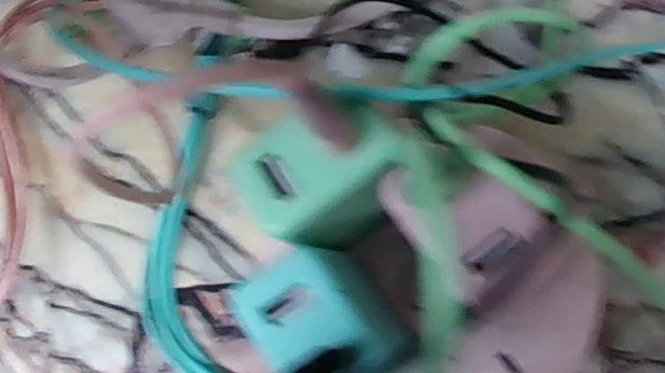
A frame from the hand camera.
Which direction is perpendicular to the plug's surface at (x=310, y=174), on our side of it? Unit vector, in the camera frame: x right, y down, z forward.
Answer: (-0.30, -0.17, -0.94)
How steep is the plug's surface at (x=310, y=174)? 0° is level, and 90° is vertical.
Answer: 1°
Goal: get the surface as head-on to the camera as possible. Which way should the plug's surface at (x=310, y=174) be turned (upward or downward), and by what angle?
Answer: turn it down by 11°
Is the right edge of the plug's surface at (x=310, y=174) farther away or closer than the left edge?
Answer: closer
